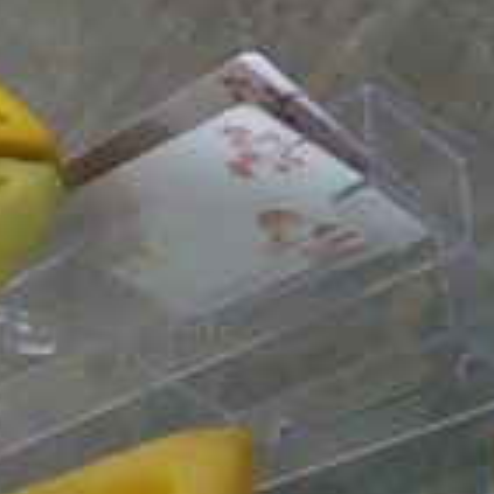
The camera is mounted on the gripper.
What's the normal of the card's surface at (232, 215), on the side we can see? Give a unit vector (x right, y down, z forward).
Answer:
x=-0.20, y=0.81, z=-0.55
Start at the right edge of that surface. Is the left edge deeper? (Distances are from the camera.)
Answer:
Yes.
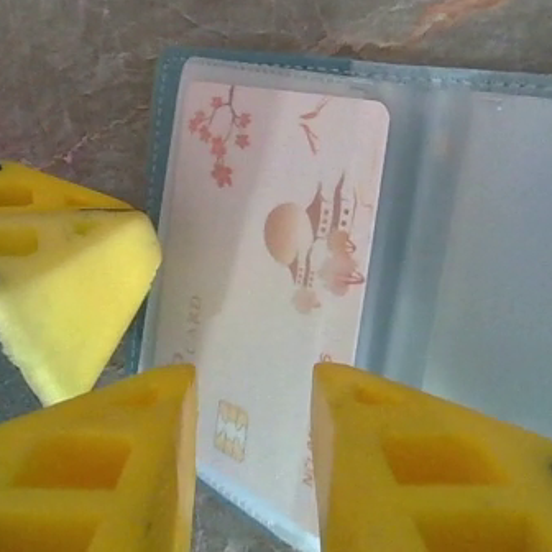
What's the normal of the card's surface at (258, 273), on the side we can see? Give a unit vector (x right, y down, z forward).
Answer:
x=-0.66, y=0.04, z=-0.75
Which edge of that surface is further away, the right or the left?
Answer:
The left edge.
